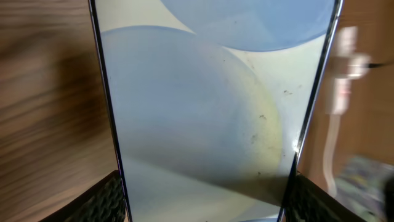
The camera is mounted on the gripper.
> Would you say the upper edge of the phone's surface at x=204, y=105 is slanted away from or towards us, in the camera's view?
Towards us.
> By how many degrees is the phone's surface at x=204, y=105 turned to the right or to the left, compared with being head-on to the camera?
0°.
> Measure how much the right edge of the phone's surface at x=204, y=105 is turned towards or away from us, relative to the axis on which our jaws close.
Towards us by 2°.
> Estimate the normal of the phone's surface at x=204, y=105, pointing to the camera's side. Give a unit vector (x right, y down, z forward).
x=-0.03, y=0.39, z=-0.92
